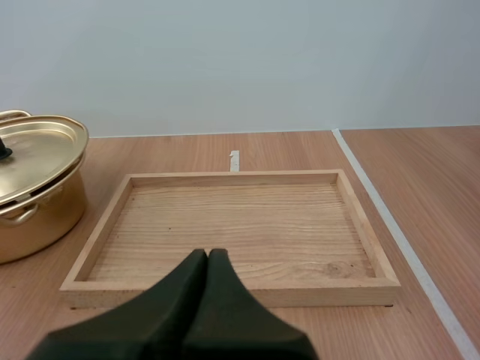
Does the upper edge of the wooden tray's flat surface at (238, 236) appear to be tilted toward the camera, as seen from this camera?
No.
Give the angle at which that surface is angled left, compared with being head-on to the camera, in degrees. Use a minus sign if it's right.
3
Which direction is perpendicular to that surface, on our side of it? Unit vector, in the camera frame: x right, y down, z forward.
(-0.04, -0.81, -0.59)
